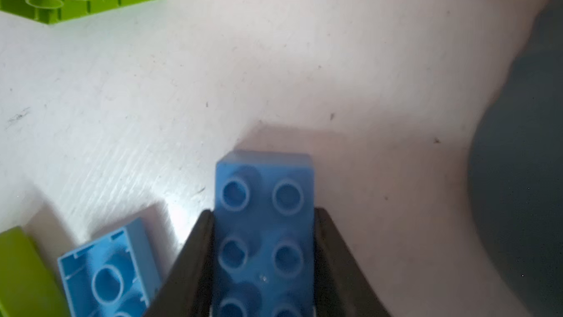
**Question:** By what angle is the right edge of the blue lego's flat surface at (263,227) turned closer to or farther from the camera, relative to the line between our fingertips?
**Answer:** 6 deg closer

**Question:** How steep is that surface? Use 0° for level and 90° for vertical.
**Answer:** 6 deg

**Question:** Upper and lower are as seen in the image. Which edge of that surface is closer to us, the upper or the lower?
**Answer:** upper

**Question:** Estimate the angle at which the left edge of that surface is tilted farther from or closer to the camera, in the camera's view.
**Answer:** 5 deg farther

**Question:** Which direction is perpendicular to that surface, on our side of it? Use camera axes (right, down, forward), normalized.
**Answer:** x=-0.02, y=0.17, z=-0.99

